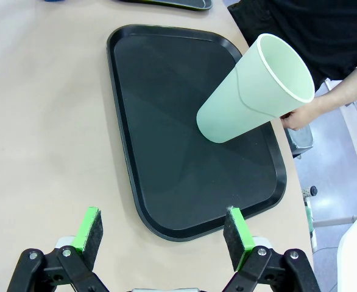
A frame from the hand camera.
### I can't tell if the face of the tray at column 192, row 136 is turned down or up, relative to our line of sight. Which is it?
up

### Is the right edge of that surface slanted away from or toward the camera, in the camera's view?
away

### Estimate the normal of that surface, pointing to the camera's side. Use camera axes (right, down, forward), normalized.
[0.37, -0.31, -0.87]

